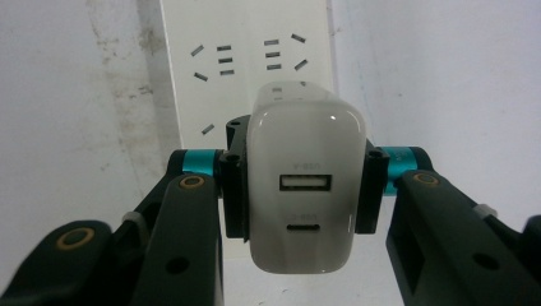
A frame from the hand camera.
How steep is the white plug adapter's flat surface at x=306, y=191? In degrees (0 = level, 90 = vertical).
11 deg
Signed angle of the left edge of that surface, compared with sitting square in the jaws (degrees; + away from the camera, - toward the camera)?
1
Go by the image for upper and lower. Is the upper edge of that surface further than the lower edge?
no
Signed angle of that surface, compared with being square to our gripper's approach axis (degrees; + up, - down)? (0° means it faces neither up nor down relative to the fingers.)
0
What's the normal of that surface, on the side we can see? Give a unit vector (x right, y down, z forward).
x=-0.02, y=0.31, z=-0.95
